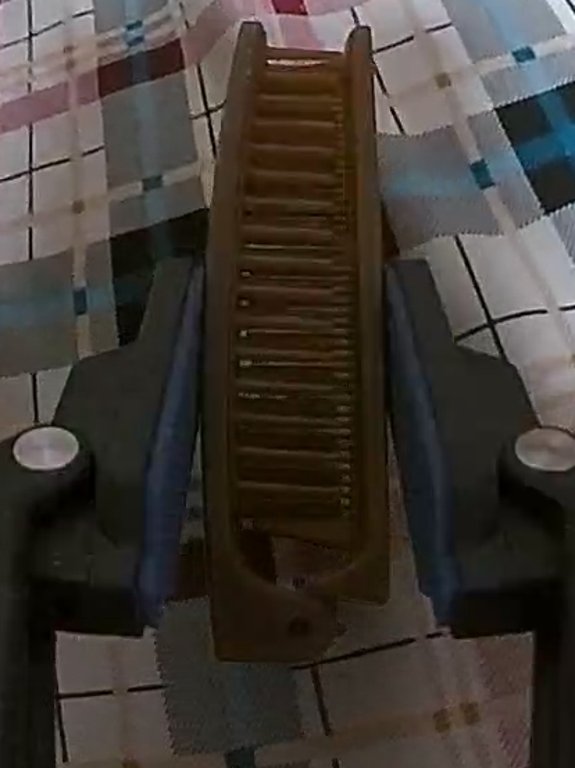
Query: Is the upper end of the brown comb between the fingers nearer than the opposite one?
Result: no
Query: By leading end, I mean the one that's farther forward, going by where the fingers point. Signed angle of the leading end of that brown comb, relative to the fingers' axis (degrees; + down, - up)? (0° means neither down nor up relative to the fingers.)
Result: -41
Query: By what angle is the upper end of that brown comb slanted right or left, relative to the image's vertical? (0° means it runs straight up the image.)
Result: 1 deg right
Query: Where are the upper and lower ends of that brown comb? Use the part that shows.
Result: (300,24) and (291,663)
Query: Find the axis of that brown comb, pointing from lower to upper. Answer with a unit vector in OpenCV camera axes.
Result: x=0.02, y=-0.97, z=0.23
